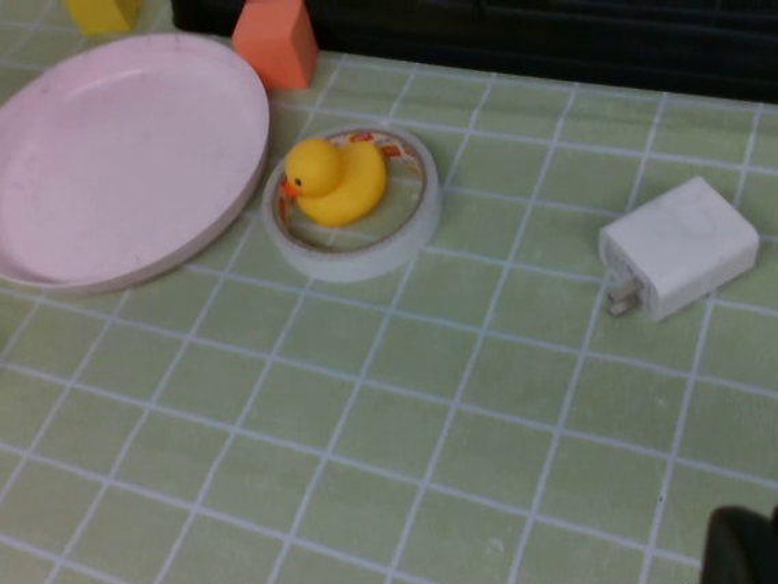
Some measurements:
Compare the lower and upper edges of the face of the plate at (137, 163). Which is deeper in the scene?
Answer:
The upper edge
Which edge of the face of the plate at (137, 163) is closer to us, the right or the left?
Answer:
The right edge
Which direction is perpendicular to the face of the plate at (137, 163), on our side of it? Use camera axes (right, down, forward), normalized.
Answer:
x=-0.23, y=-0.54, z=-0.81
